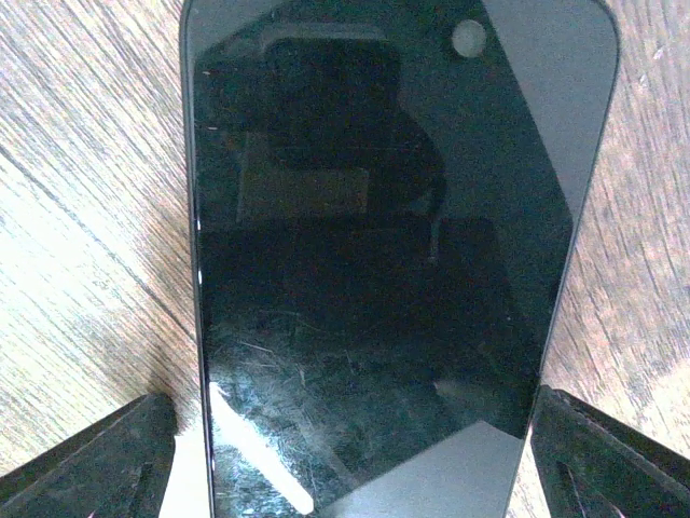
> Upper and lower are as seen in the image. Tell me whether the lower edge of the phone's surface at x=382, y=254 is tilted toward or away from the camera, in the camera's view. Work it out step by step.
Normal (right, down, forward): (0.09, 0.32, -0.94)
Result: Away
